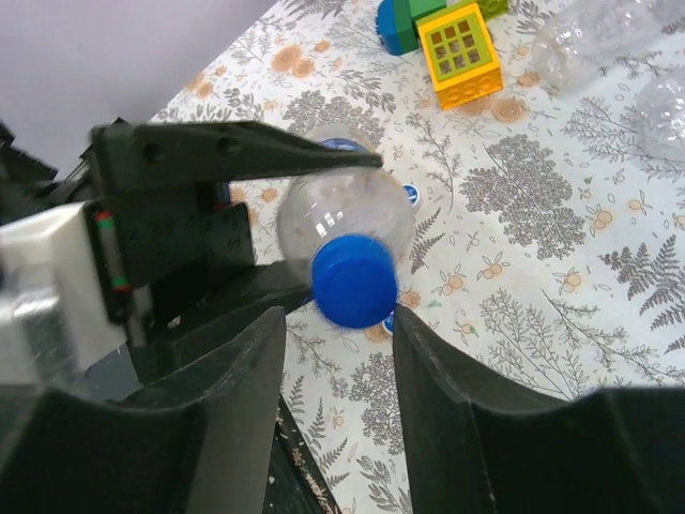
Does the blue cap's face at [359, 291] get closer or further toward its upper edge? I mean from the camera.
Closer.
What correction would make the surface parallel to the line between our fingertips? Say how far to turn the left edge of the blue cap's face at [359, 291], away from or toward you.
Turn it 5° away from me.
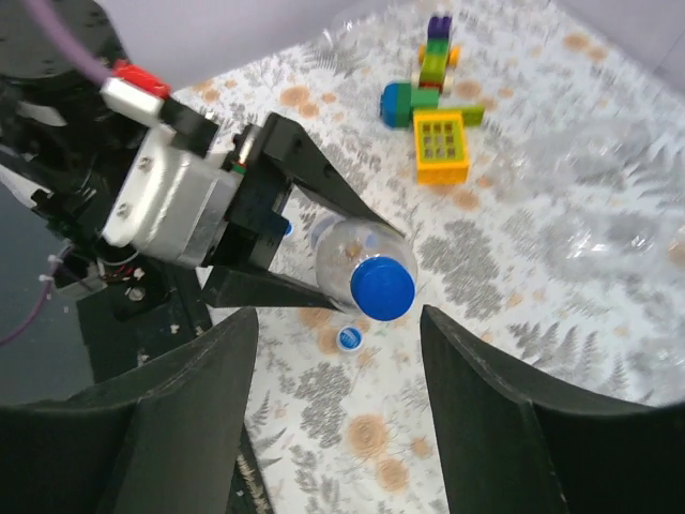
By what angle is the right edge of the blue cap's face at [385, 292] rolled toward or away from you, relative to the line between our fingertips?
5° away.
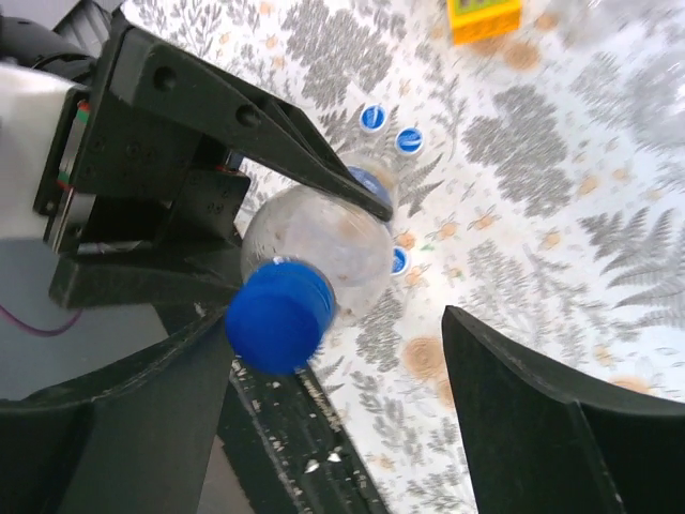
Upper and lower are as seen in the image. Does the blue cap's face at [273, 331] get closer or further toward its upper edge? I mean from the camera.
Closer.
